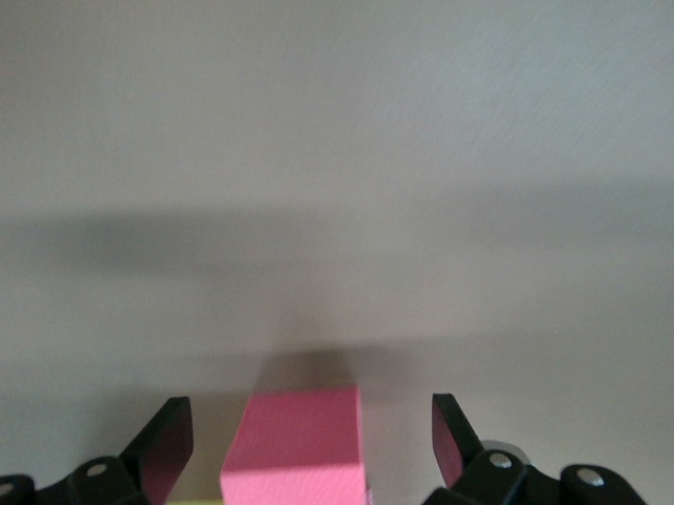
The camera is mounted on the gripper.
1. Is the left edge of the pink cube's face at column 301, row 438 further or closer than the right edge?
Further.
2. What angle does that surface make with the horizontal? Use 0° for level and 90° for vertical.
83°.
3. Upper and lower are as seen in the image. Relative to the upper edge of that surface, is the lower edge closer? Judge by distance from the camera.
Yes.
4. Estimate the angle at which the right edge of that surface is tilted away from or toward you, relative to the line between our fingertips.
Toward by 4°.
